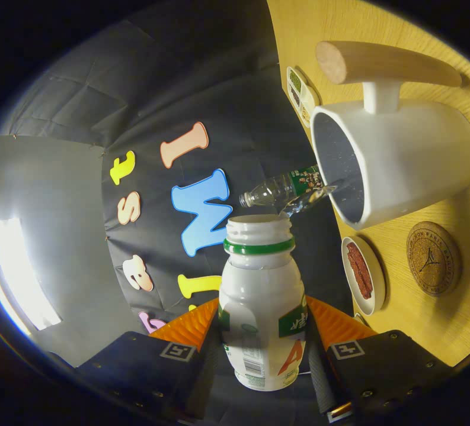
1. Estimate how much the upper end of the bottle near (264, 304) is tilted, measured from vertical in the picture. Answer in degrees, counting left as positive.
7
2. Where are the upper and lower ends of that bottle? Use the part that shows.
(254, 214) and (276, 390)
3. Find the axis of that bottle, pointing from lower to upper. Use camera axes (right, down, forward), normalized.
x=-0.08, y=-0.99, z=0.09
